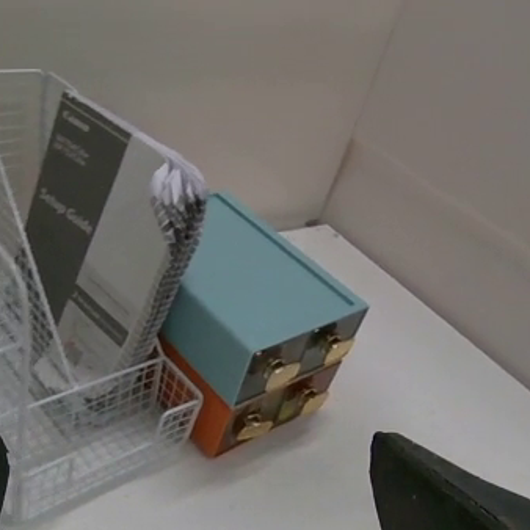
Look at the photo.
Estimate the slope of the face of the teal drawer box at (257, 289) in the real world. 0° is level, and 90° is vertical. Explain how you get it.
Normal (right, down, forward): (0.29, -0.81, -0.51)
Up: (0.28, -0.81, -0.52)
Result: 1°.
